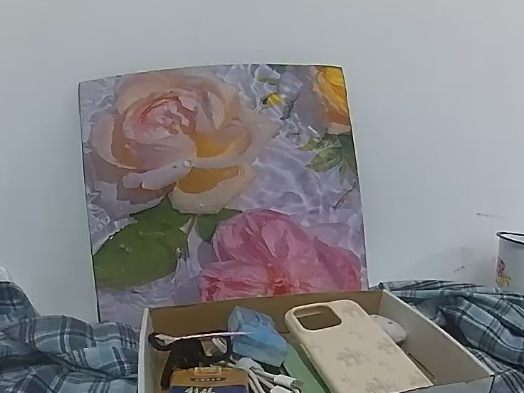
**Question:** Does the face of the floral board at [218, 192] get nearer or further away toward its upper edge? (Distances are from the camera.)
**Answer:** further away

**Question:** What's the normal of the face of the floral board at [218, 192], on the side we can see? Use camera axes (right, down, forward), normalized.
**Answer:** (0.16, -0.17, -0.97)

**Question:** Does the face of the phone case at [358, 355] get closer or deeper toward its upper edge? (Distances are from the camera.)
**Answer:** deeper

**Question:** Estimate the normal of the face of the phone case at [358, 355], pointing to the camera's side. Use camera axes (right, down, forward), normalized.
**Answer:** (-0.05, -0.96, -0.28)

